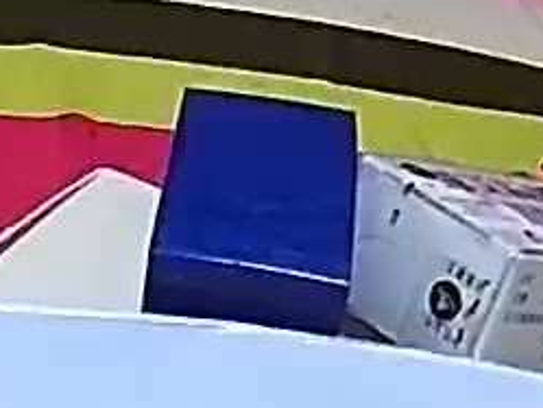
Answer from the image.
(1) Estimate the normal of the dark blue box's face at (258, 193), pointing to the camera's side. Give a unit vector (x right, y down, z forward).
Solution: [0.08, -0.80, -0.59]
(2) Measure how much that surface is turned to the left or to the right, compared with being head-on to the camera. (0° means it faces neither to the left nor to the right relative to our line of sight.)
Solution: right by 7°
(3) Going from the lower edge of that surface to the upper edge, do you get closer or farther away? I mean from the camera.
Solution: farther away
